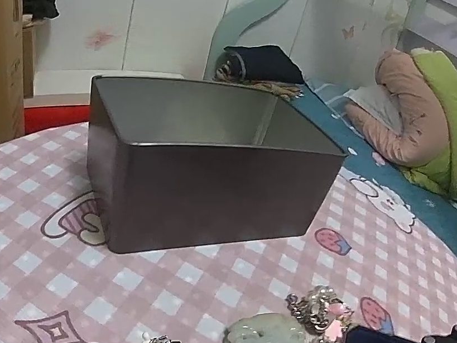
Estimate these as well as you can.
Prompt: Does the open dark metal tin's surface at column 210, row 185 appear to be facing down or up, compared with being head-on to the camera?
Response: Down

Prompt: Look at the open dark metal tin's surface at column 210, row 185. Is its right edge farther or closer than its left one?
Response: Farther

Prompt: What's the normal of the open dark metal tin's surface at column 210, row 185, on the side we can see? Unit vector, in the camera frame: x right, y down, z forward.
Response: x=0.42, y=0.57, z=-0.71

